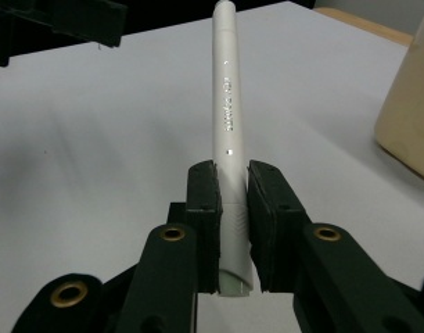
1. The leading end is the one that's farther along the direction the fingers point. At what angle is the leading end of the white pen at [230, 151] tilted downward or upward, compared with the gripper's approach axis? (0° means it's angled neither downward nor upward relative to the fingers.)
Up by 45 degrees.
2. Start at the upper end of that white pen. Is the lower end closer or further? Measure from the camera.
Closer.
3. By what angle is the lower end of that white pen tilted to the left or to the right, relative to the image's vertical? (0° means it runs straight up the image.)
Right by 3 degrees.
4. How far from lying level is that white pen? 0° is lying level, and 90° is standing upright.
19 degrees.
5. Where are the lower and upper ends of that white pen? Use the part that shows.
[238, 296] and [221, 0]
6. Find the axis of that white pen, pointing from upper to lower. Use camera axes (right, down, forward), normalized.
(0.02, 0.89, -0.46)
